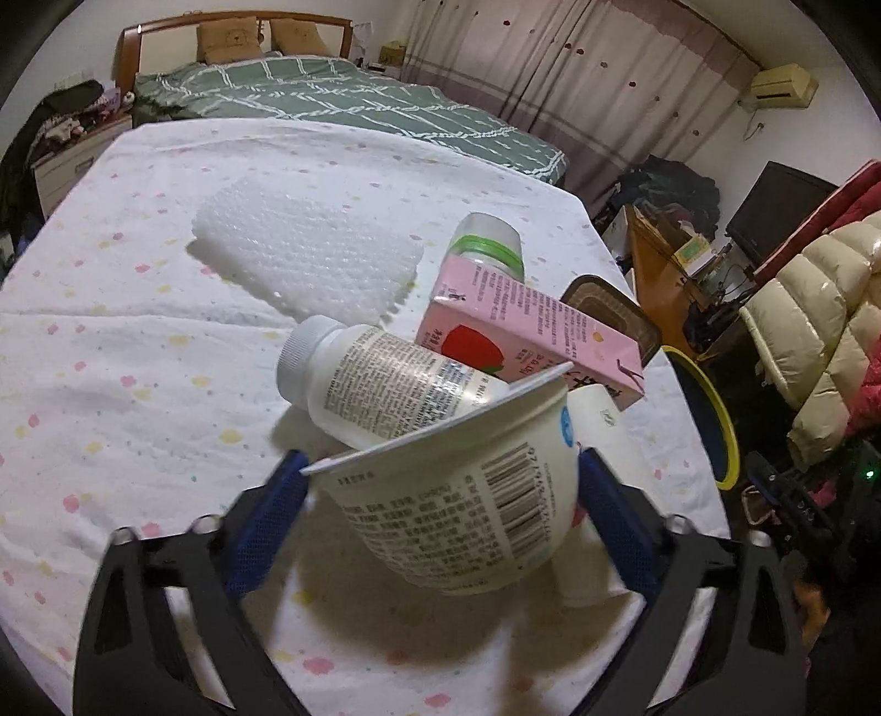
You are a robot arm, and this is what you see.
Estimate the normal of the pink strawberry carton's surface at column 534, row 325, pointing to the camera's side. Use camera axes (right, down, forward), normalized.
[0.31, -0.53, -0.79]

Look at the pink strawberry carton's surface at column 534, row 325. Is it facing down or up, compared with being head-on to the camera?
Up.

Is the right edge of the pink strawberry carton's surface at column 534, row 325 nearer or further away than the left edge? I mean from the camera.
Further away.

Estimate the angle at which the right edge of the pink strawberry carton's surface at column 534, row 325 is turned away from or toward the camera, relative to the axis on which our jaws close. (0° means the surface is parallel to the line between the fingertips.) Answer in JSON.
{"direction": "away", "degrees": 17}

